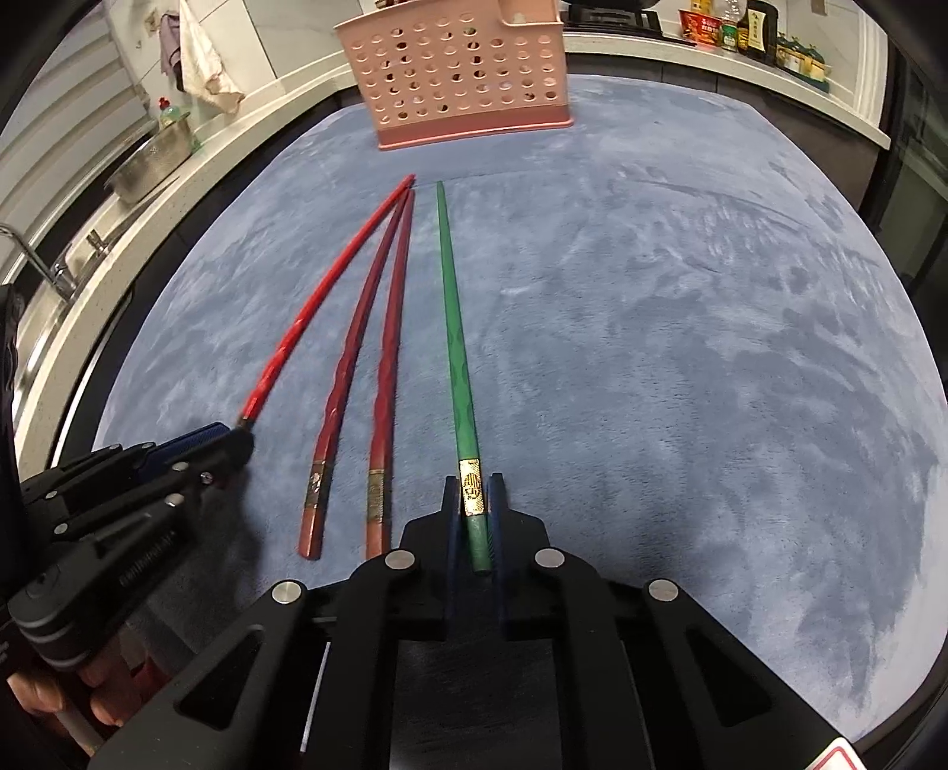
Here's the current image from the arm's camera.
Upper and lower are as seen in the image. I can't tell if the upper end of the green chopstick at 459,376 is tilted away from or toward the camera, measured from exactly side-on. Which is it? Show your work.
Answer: Ends: upper 440,181; lower 482,572
Axis, lower to upper (right, down, forward): x=-0.11, y=-0.85, z=0.52
Result: away from the camera
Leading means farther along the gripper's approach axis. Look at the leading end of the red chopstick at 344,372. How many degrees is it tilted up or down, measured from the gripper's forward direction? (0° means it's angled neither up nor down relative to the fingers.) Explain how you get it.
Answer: Ends: upper 406,192; lower 307,558
Axis, lower to upper (right, down, forward): x=0.06, y=-0.87, z=0.50
Fingers: x=0.00, y=-0.22, z=0.98
Result: up by 47 degrees
